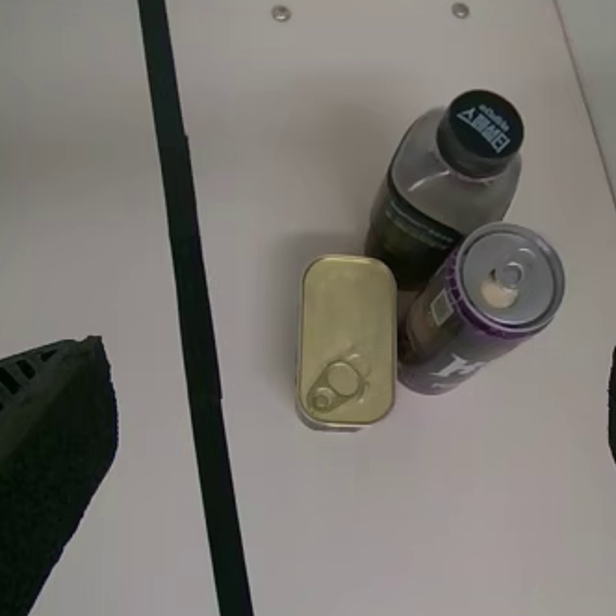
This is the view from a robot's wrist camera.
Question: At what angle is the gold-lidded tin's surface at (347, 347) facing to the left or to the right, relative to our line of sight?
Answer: right by 7 deg

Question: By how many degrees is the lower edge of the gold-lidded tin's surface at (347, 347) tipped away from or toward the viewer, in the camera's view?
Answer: toward by 12 deg

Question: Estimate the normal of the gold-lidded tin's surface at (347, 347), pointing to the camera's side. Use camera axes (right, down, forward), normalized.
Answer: [0.08, -0.26, -0.96]

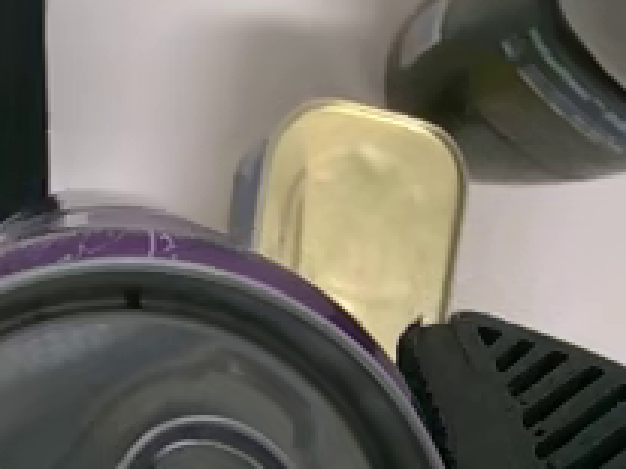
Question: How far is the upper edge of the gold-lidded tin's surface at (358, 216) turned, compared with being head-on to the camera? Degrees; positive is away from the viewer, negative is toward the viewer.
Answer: 4

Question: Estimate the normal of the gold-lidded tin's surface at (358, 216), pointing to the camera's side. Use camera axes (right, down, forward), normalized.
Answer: [0.27, -0.06, -0.96]

